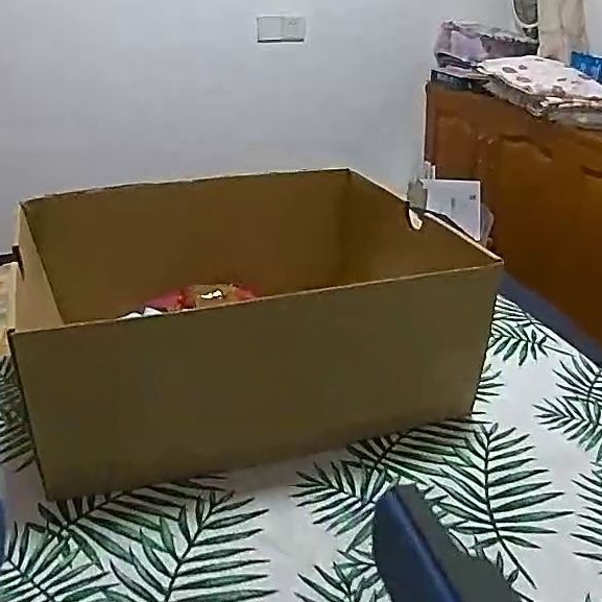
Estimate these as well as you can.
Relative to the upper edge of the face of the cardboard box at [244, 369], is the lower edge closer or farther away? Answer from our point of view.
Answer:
Farther away.
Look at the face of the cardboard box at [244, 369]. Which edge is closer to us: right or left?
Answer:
The left edge.
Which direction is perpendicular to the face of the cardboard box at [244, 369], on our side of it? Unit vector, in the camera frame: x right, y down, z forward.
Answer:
(0.37, 0.47, -0.80)
